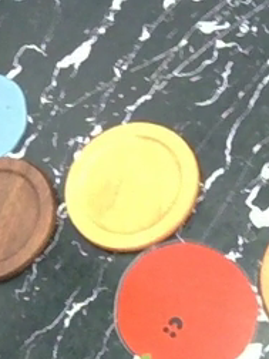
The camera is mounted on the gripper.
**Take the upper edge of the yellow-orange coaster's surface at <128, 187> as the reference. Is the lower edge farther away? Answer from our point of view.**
no

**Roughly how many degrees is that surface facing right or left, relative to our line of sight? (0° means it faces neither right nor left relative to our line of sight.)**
left by 18°

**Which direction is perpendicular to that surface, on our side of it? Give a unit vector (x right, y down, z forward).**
[-0.27, -0.41, -0.87]

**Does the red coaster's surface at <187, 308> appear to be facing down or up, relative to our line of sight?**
up

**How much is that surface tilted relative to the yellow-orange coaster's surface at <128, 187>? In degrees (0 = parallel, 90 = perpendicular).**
1°

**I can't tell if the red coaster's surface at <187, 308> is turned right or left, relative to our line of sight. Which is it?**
left

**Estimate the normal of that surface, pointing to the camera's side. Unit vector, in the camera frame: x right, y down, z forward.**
[-0.28, -0.40, -0.87]

